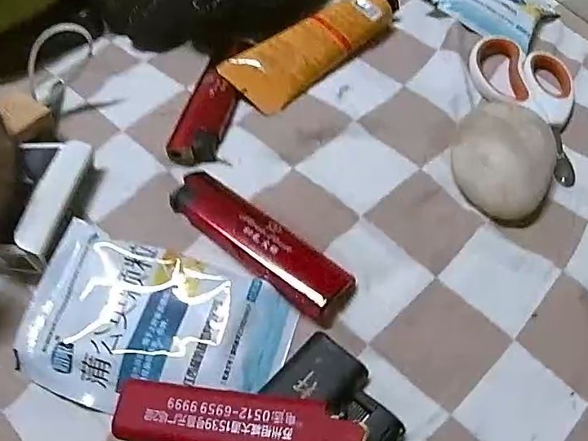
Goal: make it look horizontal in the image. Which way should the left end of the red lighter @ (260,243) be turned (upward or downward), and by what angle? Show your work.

Ends: left (180,184); right (341,304)
Result: turn it down by 37°

